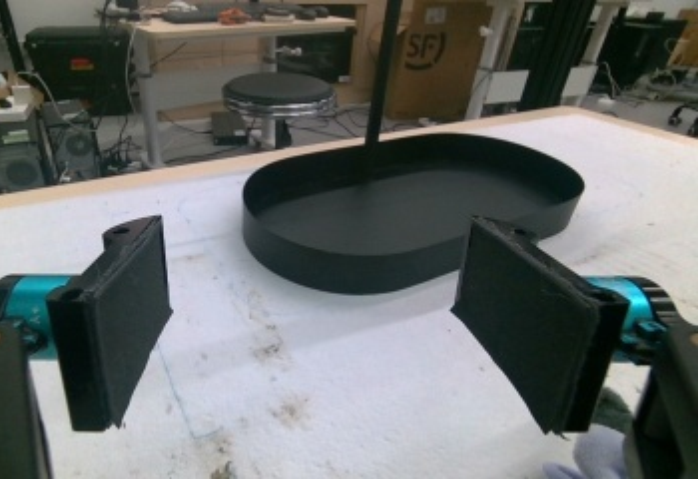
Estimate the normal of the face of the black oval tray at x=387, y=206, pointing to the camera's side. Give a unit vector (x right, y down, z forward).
[0.13, -0.82, -0.55]

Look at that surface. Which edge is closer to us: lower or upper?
The lower edge

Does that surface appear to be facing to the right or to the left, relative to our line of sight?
To the right

